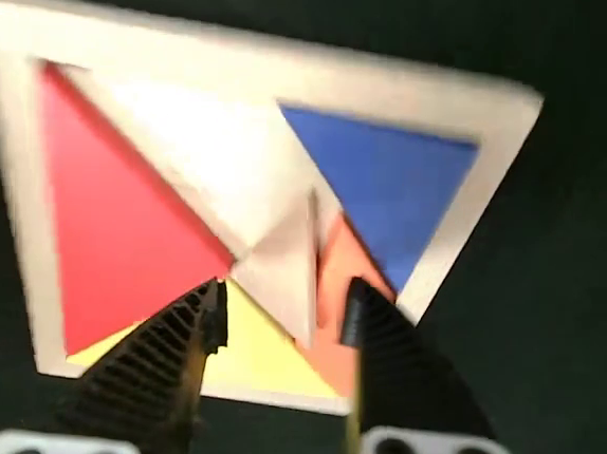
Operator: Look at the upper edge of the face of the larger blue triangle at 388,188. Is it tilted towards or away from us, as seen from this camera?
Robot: towards
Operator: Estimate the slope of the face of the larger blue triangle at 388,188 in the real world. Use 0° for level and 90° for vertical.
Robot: 2 deg
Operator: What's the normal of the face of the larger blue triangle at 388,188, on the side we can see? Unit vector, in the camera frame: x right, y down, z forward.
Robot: (0.03, 0.56, -0.83)
